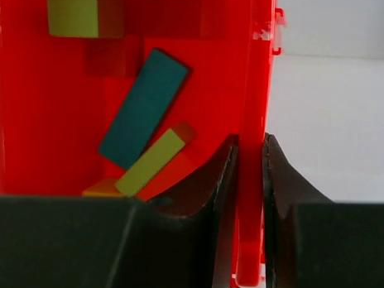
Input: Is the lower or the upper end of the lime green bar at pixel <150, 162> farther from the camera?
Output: the lower end
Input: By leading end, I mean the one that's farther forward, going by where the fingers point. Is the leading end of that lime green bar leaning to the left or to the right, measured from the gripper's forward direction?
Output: to the right
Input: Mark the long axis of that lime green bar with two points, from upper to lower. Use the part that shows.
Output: <178, 134> and <121, 192>
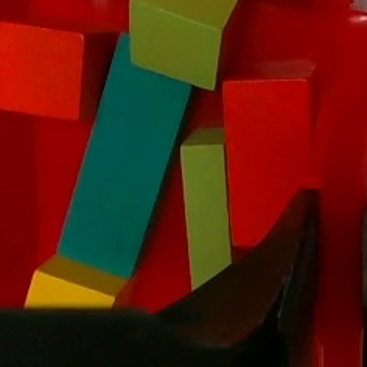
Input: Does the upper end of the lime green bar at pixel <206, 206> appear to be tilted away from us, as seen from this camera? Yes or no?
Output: no
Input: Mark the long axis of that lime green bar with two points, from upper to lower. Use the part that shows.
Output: <201, 128> and <212, 286>
